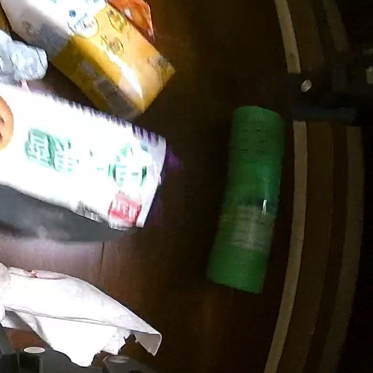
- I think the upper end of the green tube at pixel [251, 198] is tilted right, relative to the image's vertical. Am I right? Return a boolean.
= true
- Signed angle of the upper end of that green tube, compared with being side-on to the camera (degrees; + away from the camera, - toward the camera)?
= 3
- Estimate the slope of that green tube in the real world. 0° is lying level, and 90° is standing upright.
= 4°
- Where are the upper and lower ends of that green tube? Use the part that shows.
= [261, 107] and [232, 288]
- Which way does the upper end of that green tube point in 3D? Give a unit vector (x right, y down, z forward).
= [0.18, -0.98, 0.04]
